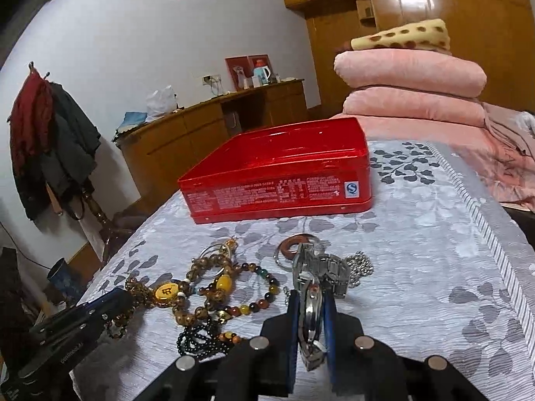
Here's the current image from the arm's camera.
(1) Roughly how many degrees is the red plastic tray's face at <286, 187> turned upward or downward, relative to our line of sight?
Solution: downward by 27 deg
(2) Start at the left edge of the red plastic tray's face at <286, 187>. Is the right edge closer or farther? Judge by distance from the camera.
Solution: closer
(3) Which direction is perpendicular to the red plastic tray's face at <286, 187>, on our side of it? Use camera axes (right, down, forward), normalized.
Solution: x=-0.26, y=0.49, z=-0.83
